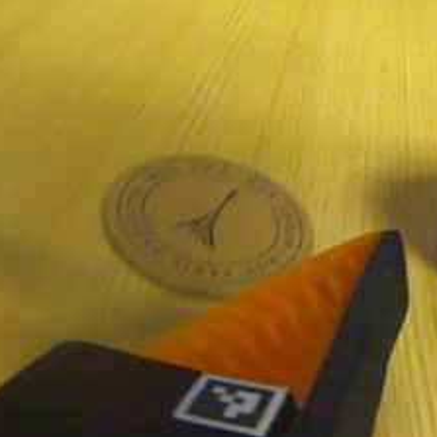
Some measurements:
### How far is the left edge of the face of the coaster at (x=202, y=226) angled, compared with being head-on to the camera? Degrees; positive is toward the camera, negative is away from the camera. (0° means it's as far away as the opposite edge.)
8

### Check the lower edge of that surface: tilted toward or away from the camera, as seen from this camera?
Toward.

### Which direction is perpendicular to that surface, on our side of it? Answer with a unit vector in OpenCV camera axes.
(0.12, -0.63, -0.77)

